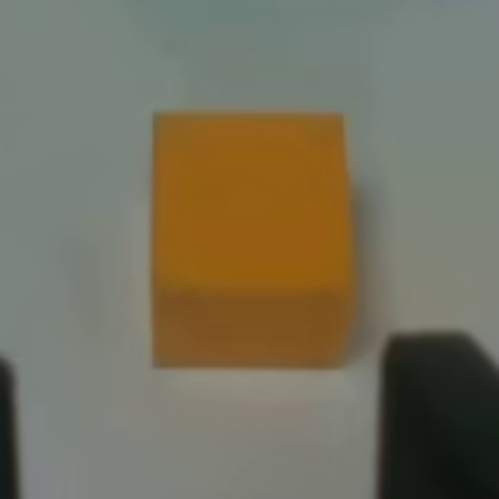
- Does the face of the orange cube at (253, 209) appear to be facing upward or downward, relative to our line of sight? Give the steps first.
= Normal (right, down, forward): [0.06, -0.46, -0.88]
Result: up
